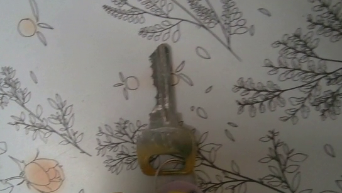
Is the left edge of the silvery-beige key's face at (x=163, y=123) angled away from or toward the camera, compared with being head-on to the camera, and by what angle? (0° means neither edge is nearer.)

7 degrees away from the camera.

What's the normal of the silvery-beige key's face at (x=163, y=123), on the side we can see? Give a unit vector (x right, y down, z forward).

[-0.09, 0.00, -1.00]

